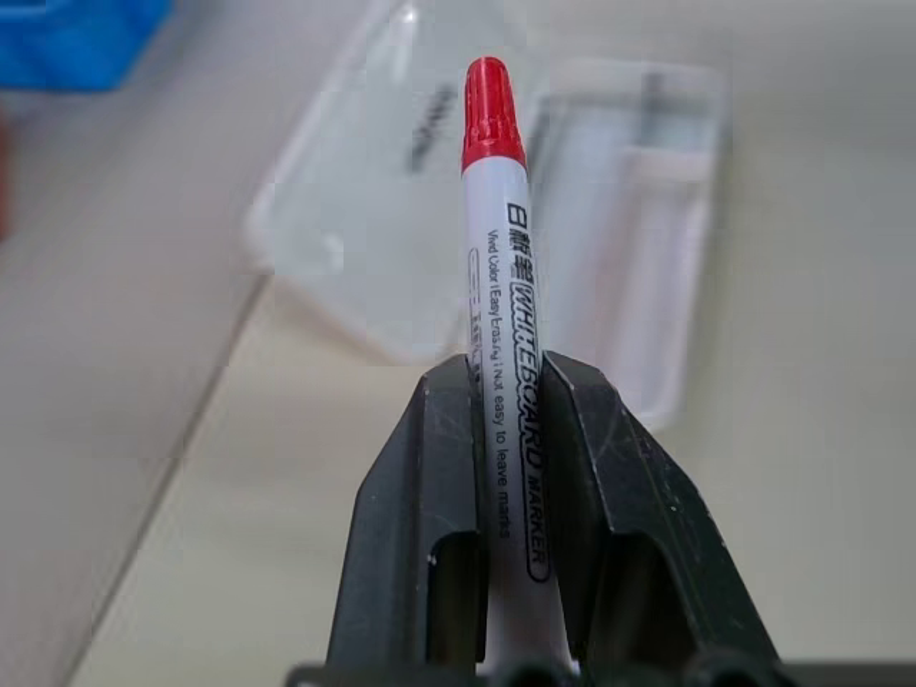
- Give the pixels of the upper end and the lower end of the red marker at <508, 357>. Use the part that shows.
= <486, 57> and <528, 664>
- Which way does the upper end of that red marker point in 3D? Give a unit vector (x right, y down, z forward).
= (-0.02, -0.89, 0.45)
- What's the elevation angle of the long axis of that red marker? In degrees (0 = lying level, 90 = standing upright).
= 1°.
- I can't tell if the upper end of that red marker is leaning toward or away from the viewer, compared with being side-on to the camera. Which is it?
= Away from the viewer.
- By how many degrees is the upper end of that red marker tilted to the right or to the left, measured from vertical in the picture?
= 4° to the left.
